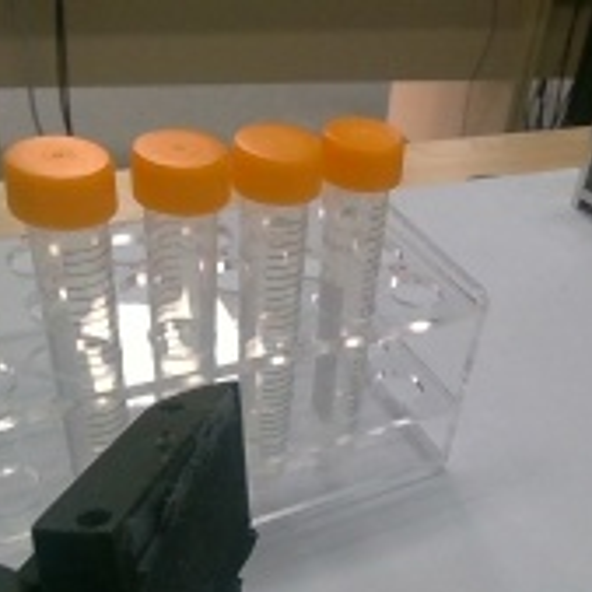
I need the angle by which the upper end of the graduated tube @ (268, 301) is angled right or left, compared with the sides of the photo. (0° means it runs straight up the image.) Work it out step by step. Ends: upper (275, 124); lower (263, 467)
Result: Right by 2 degrees
